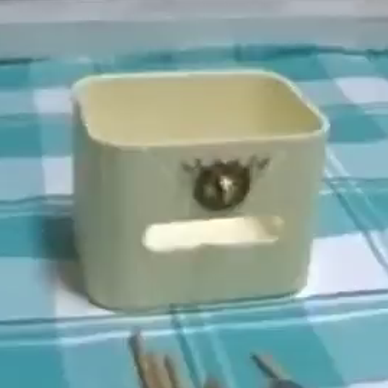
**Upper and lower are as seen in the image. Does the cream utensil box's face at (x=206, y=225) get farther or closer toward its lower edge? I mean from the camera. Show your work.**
Normal (right, down, forward): [0.25, 0.46, -0.85]
Result: Farther.

